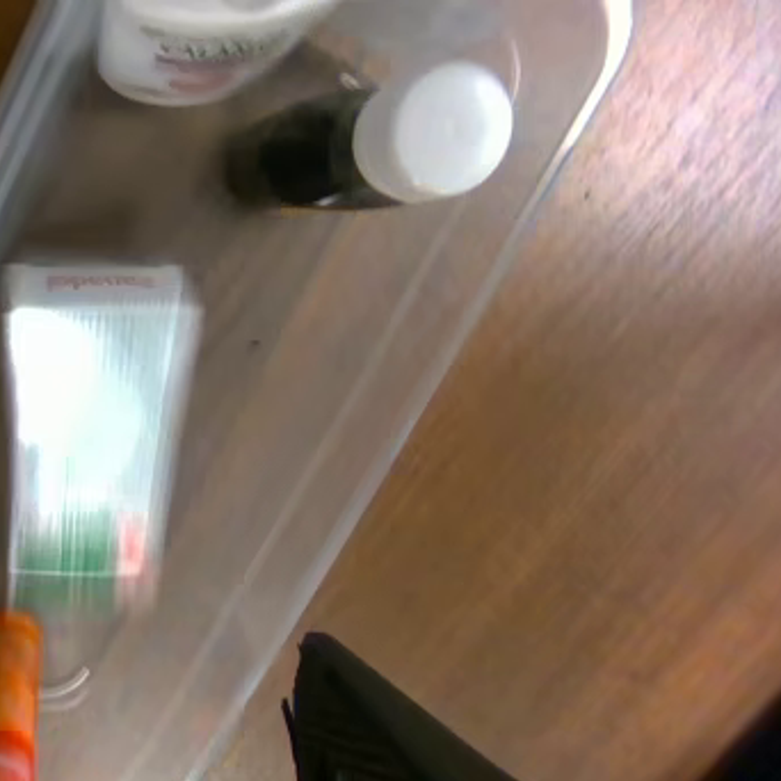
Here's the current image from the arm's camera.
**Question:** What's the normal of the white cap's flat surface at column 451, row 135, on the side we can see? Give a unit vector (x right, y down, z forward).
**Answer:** [0.42, 0.29, -0.86]

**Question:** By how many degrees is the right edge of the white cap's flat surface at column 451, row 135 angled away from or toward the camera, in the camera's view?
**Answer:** away from the camera by 29°

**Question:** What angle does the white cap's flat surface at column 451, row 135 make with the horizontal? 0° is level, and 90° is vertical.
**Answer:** 6°

